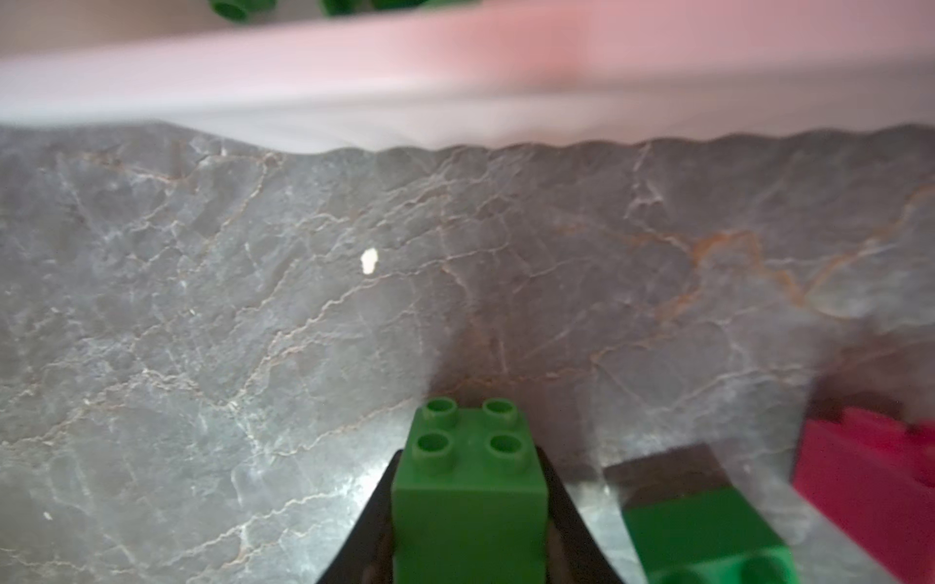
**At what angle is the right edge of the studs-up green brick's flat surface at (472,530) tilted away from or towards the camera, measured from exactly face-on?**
1 deg towards the camera.

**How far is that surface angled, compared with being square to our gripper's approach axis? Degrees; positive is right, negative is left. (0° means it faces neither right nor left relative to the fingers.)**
-3

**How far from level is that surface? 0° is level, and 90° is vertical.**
6 deg.

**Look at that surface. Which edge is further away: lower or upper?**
The lower edge.

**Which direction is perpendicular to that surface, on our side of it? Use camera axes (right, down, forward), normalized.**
x=-0.02, y=0.14, z=-0.99

